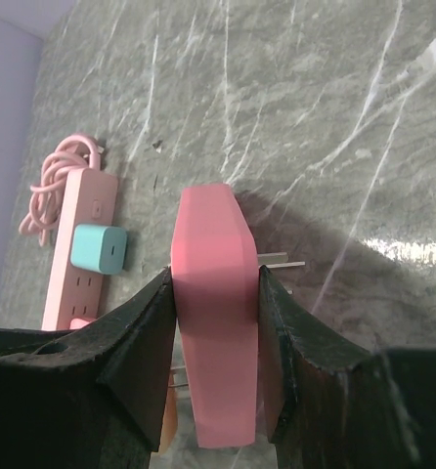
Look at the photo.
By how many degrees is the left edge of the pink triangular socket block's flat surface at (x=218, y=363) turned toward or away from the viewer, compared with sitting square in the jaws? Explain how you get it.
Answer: Normal (right, down, forward): (0.06, 0.52, -0.85)
Line between the fingertips: (1.00, 0.00, -0.04)
Result: Toward by 6 deg
